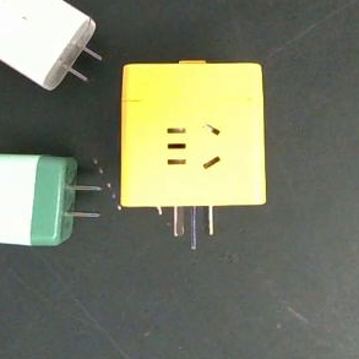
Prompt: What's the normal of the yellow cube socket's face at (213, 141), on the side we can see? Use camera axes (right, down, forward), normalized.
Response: x=-0.01, y=0.06, z=-1.00

